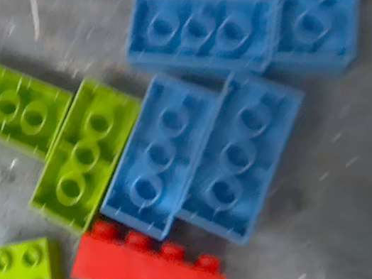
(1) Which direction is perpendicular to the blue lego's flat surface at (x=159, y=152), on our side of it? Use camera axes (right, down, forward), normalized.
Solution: x=-0.06, y=-0.13, z=-0.99
